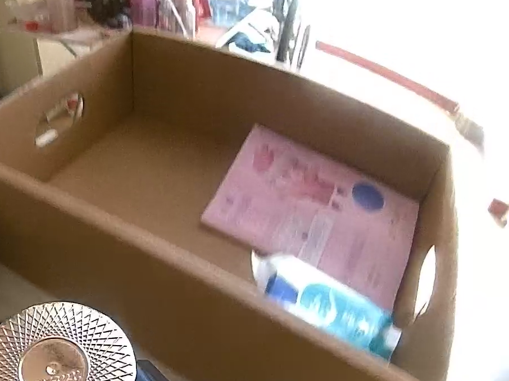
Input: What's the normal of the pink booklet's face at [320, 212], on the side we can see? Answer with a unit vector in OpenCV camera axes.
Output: [0.08, -0.61, -0.79]
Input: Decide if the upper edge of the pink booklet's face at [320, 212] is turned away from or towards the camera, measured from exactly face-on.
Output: Away.
